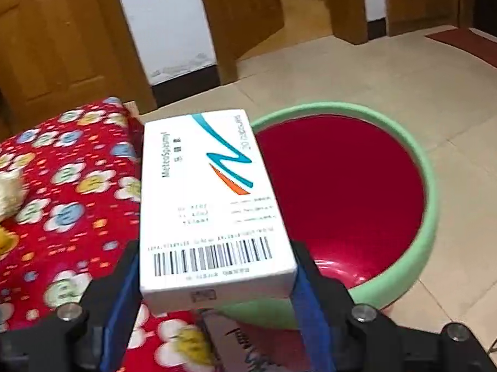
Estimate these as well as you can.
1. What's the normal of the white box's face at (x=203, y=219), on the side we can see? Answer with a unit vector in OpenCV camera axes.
[0.01, -0.67, -0.75]
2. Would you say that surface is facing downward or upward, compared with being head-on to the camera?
Upward
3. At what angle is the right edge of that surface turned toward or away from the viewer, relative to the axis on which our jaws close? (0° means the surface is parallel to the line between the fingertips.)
4° toward the viewer
